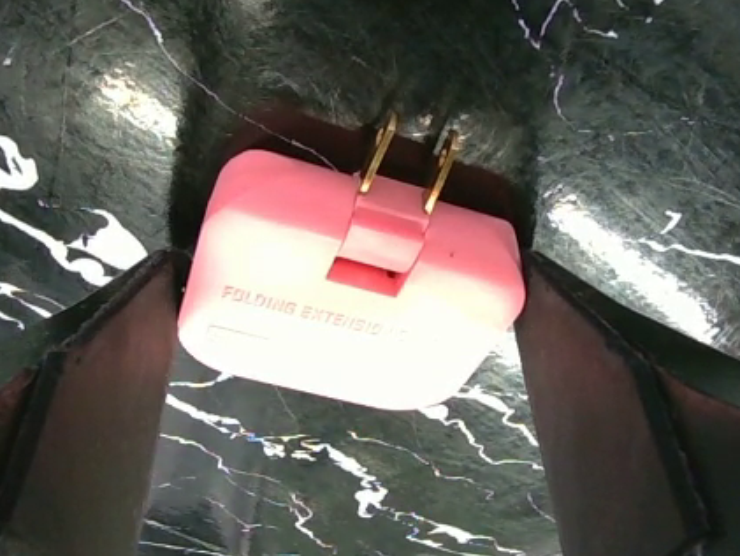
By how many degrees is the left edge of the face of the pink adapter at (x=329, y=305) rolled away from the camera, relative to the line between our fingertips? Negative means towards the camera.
1
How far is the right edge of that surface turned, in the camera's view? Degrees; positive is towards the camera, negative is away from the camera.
3
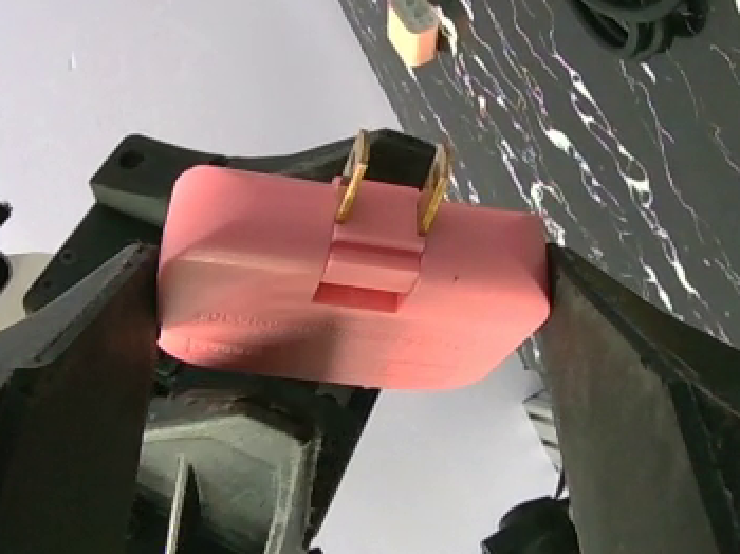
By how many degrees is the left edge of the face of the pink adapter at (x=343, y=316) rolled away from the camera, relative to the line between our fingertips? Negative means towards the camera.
1
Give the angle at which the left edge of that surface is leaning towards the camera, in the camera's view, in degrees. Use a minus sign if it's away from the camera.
-3
